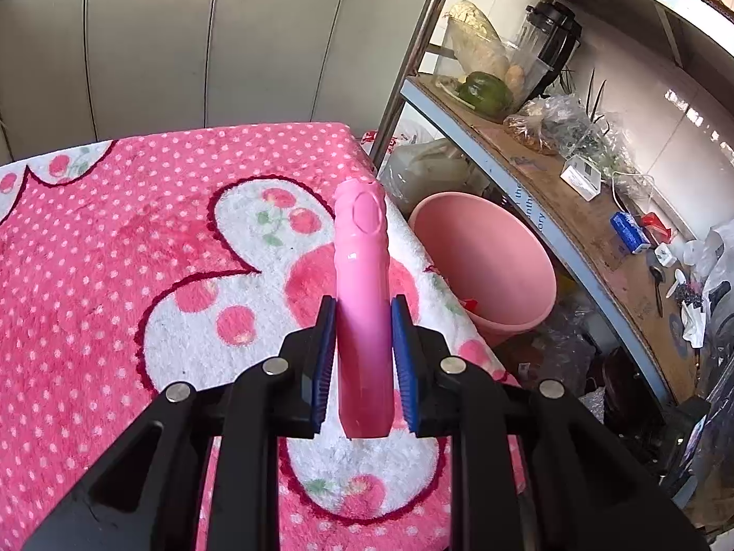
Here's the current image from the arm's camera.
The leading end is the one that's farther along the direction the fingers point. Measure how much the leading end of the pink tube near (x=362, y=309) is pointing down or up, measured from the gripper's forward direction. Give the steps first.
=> Ends: upper (x=360, y=178); lower (x=365, y=438)
Axis, lower to upper (right, down, forward): [-0.02, -0.95, 0.32]
Fingers: [-0.02, -0.41, 0.91]
Result: 47 degrees up
